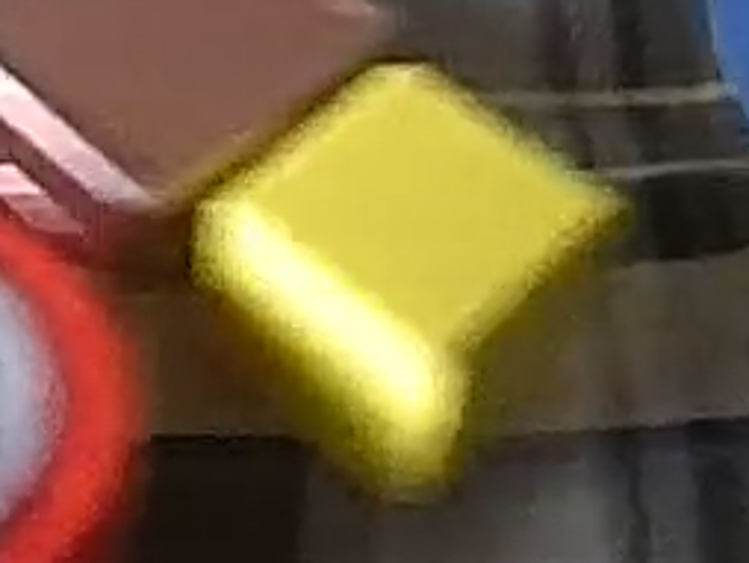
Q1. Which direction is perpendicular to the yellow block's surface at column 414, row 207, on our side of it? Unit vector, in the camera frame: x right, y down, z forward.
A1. [0.06, -0.51, -0.86]

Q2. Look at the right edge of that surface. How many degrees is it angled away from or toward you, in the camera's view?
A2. 5° away from me

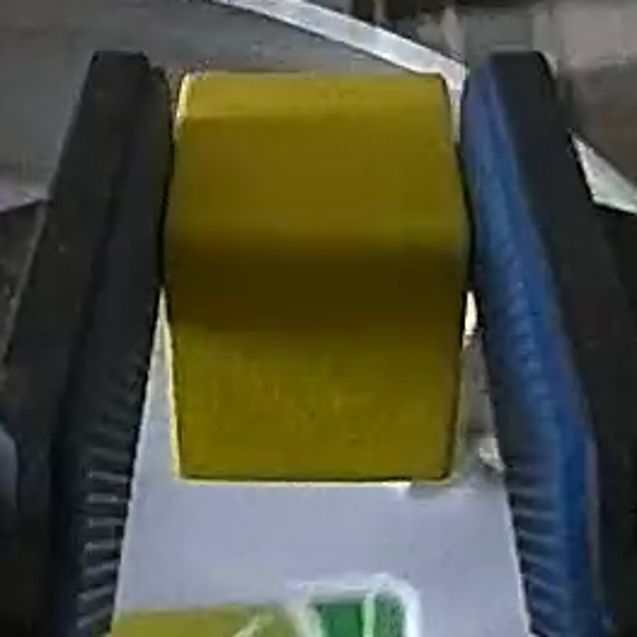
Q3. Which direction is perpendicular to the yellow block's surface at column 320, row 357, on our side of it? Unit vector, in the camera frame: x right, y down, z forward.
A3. [0.01, 0.68, -0.73]

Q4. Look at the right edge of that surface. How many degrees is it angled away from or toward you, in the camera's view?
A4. 1° away from me

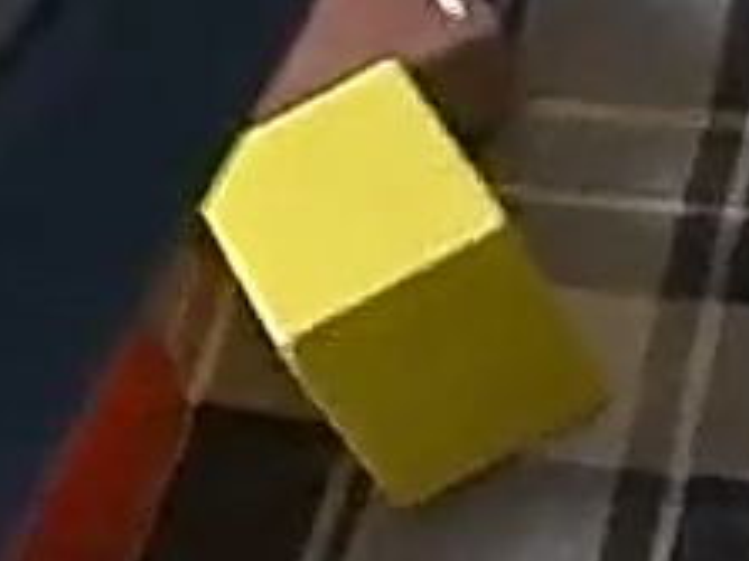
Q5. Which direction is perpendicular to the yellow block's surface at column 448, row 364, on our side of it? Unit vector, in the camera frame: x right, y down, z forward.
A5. [0.34, 0.60, -0.72]

